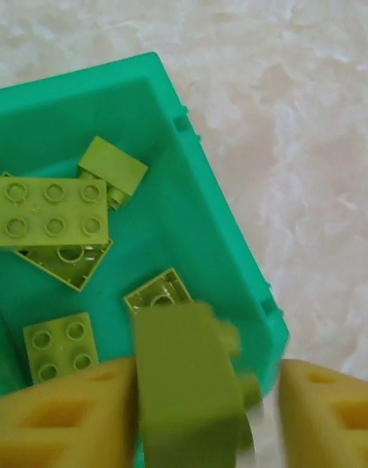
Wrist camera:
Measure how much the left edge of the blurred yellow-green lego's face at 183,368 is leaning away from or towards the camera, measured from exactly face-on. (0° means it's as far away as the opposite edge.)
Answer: away from the camera by 1°
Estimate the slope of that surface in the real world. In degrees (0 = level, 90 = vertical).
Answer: 48°
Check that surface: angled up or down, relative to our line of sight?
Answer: up
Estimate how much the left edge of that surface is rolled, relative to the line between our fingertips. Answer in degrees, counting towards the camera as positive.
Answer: 2
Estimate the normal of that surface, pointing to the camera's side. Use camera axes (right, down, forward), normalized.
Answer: [-0.01, -0.81, -0.58]
